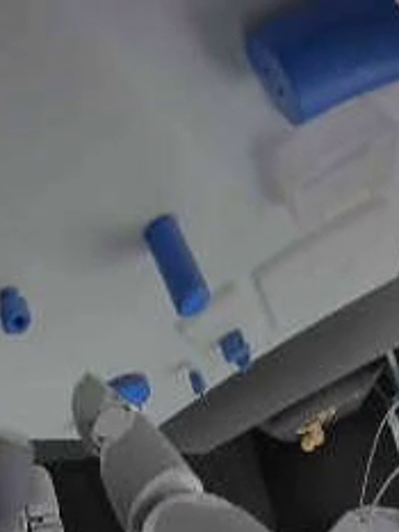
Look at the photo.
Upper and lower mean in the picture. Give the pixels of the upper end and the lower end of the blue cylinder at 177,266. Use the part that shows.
156,219 and 197,313
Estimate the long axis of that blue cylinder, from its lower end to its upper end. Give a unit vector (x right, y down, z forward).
(-0.40, -0.75, 0.53)
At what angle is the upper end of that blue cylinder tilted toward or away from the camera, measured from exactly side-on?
34° away
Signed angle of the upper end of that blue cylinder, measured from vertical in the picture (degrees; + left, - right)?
24
